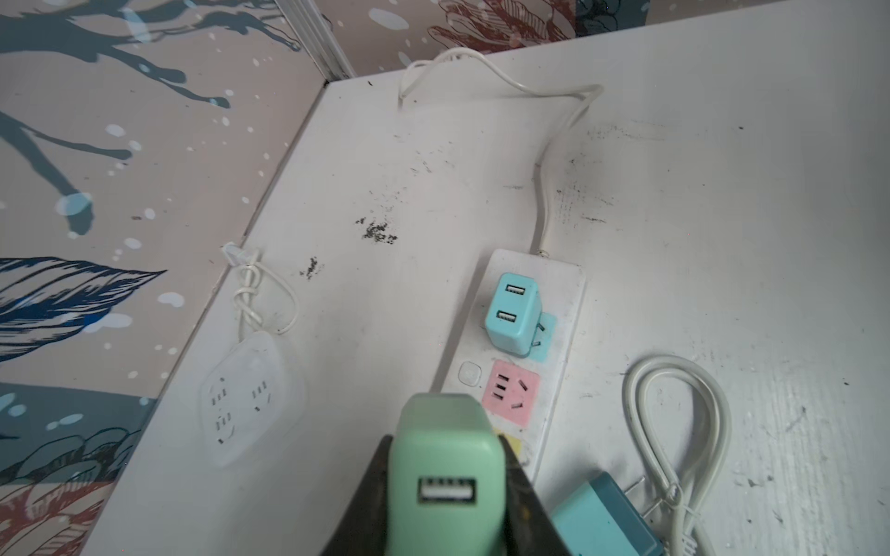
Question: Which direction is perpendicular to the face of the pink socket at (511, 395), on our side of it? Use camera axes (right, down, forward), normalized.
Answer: [-0.32, -0.43, -0.84]

